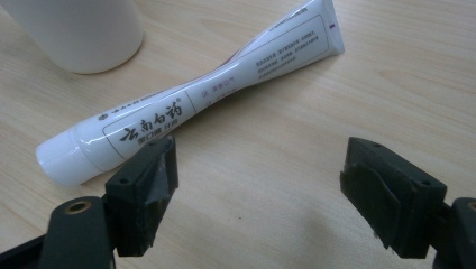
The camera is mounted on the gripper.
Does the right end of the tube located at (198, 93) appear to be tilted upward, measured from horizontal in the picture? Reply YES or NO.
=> YES
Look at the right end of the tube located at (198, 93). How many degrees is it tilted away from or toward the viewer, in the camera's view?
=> 17 degrees away
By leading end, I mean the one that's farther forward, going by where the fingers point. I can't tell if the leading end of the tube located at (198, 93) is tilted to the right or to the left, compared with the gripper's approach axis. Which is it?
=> right
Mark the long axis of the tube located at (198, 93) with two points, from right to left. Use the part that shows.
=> (338, 17) and (48, 176)
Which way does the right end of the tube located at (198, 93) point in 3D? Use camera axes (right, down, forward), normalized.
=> [0.82, -0.51, 0.25]
